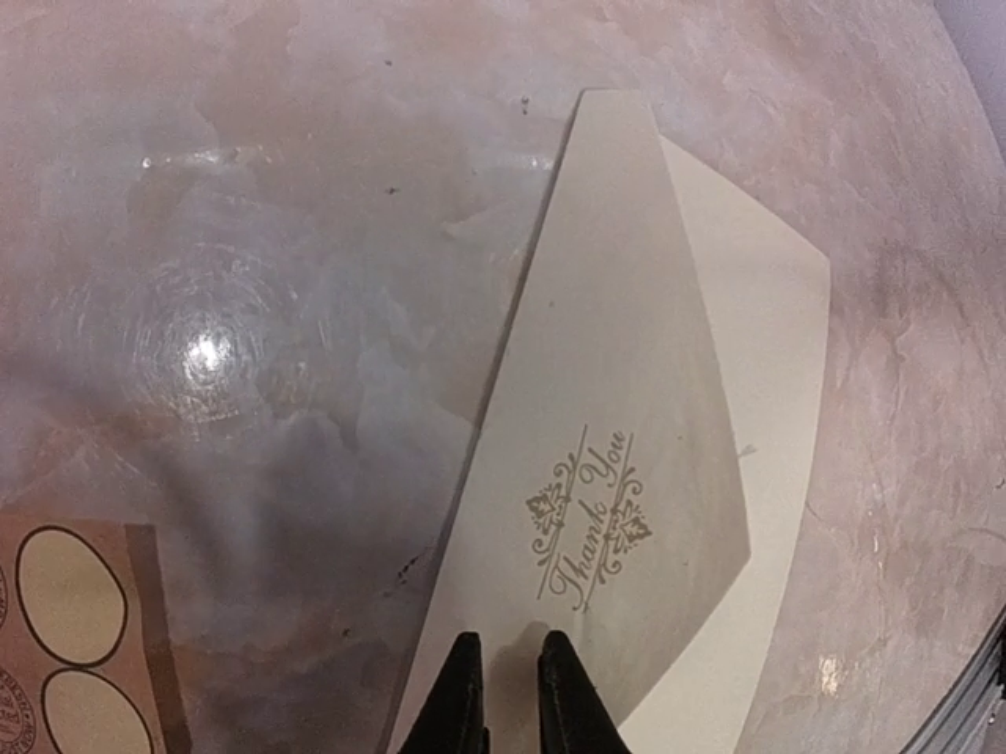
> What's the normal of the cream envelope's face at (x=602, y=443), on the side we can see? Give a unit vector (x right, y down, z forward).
x=0.38, y=-0.11, z=-0.92
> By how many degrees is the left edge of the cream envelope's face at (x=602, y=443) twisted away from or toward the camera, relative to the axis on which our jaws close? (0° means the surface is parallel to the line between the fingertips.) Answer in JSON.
{"direction": "toward", "degrees": 23}
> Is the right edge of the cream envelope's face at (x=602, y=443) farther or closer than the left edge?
Farther
